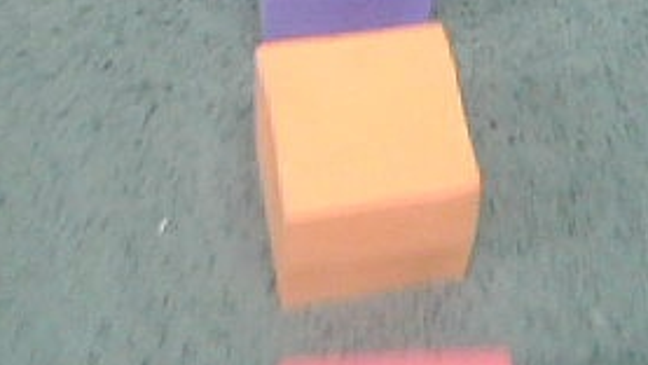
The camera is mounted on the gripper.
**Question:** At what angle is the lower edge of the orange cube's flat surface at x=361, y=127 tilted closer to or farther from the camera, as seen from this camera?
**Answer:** Closer to the camera by 31°

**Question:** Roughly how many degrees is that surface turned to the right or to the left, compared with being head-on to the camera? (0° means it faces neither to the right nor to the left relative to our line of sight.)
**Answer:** To the right by 3°

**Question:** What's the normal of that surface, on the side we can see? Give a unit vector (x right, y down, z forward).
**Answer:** (0.02, -0.48, -0.88)

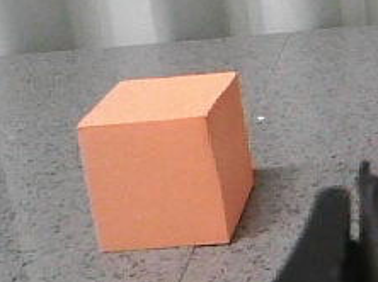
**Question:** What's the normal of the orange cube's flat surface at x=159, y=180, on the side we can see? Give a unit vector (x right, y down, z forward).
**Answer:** (-0.21, 0.38, -0.90)

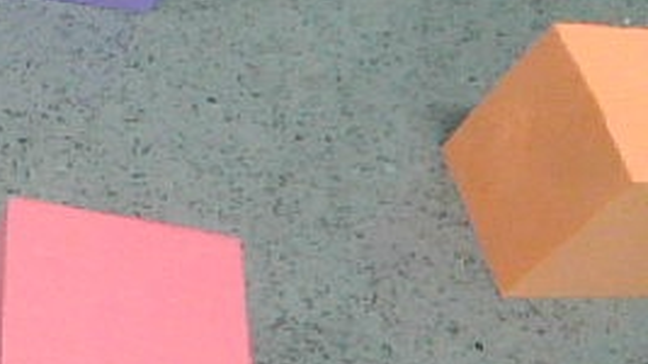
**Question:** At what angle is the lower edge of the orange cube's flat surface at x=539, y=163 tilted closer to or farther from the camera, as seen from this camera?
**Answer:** Closer to the camera by 2°

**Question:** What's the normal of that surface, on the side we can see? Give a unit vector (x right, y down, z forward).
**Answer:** (-0.86, -0.01, -0.51)

